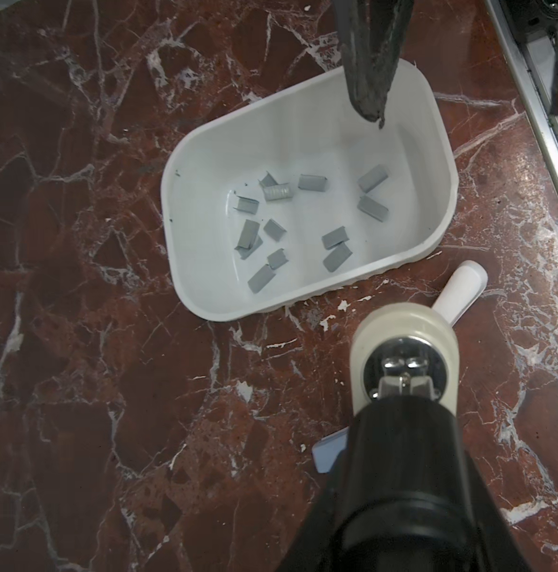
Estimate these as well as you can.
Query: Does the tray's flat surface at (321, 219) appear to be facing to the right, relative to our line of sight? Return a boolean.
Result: False
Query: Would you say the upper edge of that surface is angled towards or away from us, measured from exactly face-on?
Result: Away.
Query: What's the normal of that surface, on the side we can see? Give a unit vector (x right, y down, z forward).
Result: x=-0.51, y=-0.13, z=-0.85
